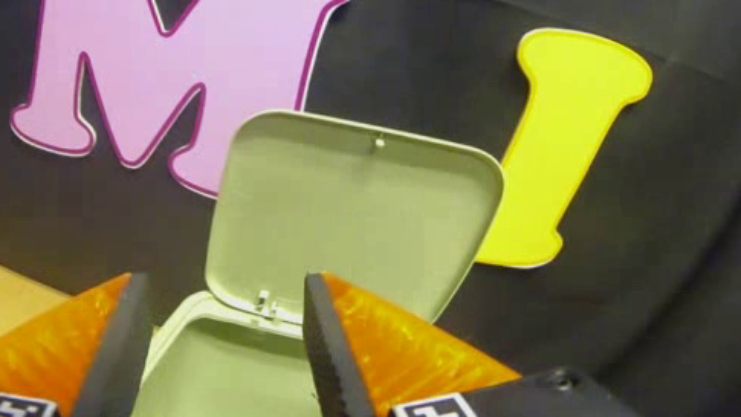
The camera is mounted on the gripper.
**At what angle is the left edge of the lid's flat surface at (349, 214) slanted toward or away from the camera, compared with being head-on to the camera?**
4 deg away from the camera

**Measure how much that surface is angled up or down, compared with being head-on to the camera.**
29 deg down

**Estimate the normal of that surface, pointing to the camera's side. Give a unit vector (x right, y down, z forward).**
(-0.03, 0.47, -0.88)

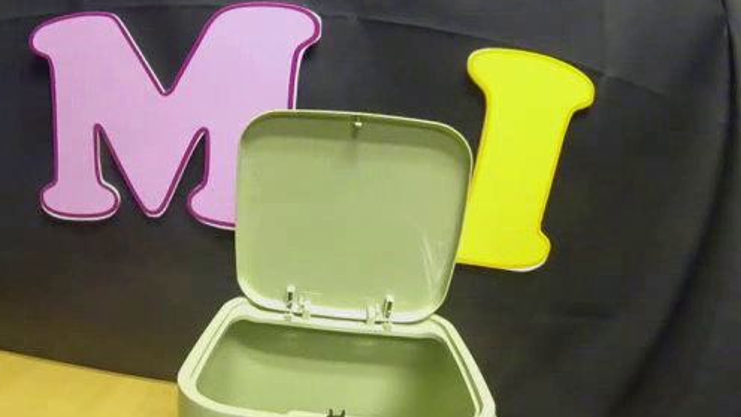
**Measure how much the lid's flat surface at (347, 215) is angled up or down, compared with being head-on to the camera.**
17 deg down

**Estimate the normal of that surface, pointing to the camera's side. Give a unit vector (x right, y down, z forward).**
(0.04, 0.27, -0.96)

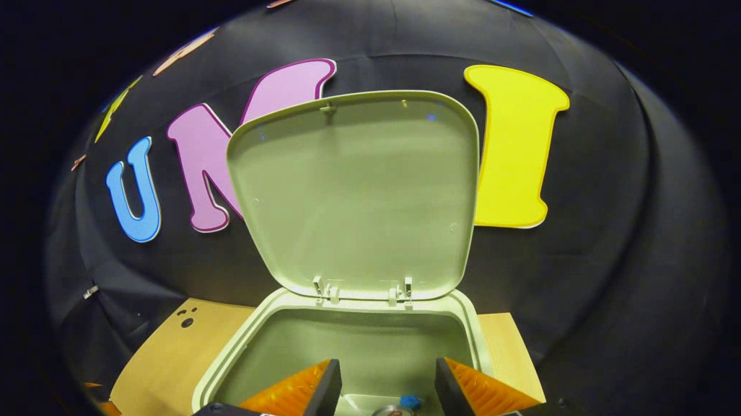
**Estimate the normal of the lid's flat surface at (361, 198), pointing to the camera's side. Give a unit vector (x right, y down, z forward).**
(-0.17, 0.36, -0.92)

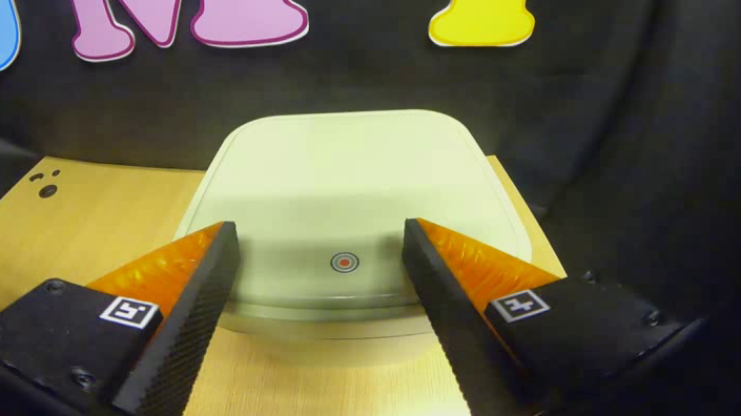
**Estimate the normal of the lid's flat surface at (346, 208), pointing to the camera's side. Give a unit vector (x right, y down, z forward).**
(0.02, -0.63, -0.77)

